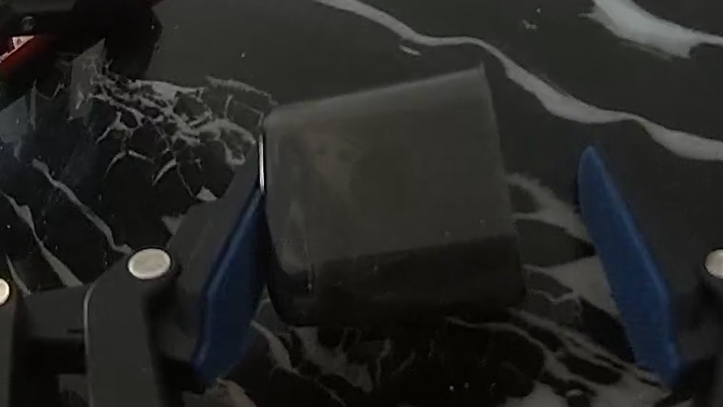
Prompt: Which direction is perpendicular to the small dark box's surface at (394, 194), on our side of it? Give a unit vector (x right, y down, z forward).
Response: [-0.18, -0.19, -0.97]

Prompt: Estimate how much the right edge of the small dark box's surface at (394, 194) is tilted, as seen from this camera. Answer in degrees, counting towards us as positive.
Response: 7

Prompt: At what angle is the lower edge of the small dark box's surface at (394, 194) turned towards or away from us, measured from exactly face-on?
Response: towards by 12°

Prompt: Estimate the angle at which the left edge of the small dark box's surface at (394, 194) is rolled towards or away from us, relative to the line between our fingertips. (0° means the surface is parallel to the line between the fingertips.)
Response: away by 4°

